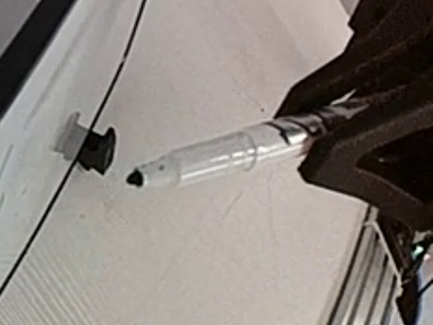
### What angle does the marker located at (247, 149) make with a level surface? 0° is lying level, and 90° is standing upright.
24 deg.

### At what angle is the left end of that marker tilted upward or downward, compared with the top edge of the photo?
18 deg down.

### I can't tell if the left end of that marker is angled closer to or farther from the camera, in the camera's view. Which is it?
Closer.

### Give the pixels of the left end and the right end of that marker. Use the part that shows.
(128, 185) and (366, 107)

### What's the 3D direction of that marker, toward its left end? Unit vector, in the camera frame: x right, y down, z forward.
(-0.81, 0.23, -0.53)

